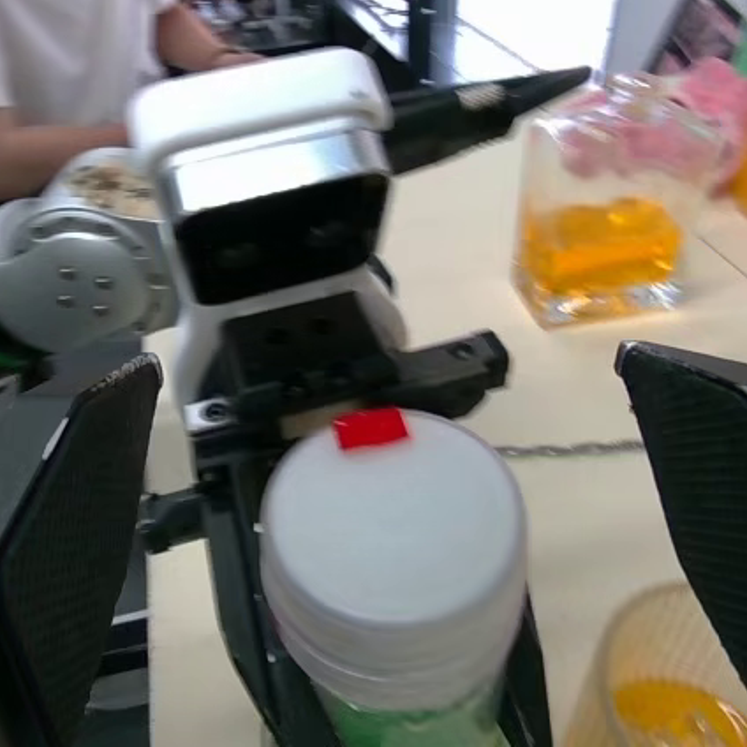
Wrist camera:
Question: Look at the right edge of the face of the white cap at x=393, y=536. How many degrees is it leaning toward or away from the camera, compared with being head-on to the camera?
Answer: toward the camera by 2°

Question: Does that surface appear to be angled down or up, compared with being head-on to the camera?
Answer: up

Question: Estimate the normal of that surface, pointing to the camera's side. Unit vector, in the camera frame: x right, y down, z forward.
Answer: x=-0.05, y=-0.67, z=-0.74

